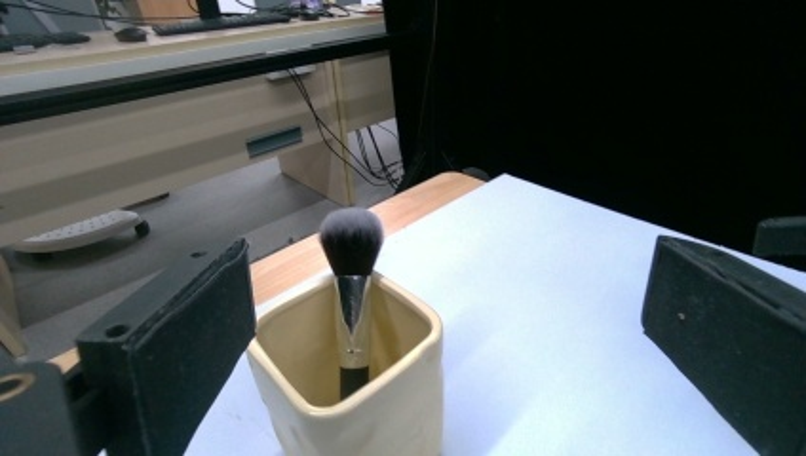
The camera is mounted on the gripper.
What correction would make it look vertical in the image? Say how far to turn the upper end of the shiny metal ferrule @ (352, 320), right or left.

turn it 1° right

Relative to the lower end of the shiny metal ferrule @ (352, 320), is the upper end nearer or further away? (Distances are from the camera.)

nearer

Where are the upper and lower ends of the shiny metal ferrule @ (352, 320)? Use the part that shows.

(351, 275) and (353, 367)

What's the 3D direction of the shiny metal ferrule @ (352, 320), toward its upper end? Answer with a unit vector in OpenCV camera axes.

(-0.01, -0.99, -0.12)

